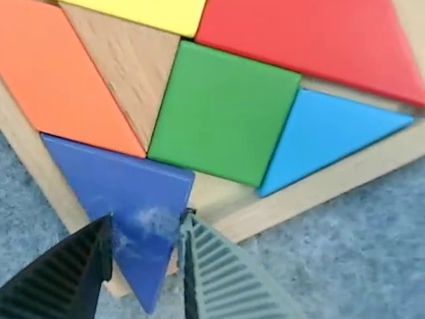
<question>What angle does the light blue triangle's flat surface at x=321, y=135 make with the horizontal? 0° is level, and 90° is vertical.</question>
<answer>1 deg</answer>
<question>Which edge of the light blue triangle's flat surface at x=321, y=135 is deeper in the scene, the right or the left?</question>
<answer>the right edge</answer>
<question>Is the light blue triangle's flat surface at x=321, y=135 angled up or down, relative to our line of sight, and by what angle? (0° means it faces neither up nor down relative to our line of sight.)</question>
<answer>down by 15 deg</answer>
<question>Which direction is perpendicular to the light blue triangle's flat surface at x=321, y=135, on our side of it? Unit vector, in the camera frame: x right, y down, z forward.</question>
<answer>(0.12, 0.30, -0.95)</answer>
